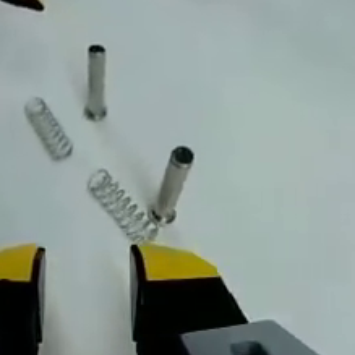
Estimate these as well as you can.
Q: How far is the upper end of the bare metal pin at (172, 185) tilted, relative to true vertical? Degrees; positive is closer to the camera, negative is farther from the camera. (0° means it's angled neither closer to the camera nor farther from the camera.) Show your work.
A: Ends: upper (185, 146); lower (158, 223)
Axis, lower to upper (right, down, forward): (0.19, -0.57, -0.80)
Up: (0.20, -0.59, -0.78)
Result: 2
